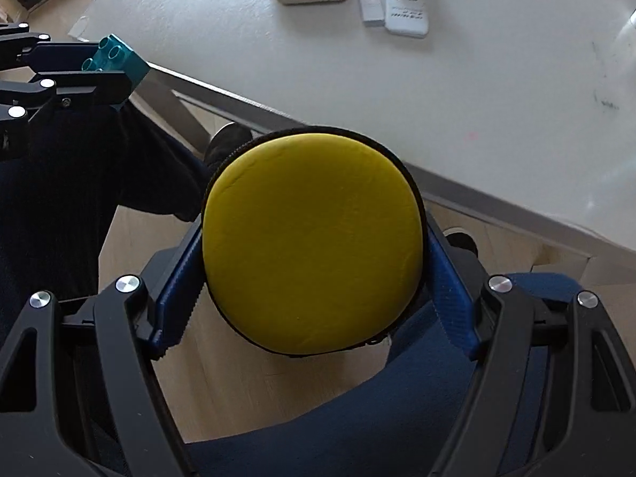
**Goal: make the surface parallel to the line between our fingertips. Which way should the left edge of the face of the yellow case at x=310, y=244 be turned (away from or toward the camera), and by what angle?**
turn it 1° toward the camera

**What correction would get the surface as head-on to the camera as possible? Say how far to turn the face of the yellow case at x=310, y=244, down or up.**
turn it 5° up

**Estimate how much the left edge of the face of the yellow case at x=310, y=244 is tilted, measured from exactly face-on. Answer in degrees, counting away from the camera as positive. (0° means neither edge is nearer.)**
1

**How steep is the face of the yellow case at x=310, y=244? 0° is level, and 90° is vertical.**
11°

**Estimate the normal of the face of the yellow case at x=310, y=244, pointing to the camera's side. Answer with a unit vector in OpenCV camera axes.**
x=0.00, y=0.08, z=-1.00

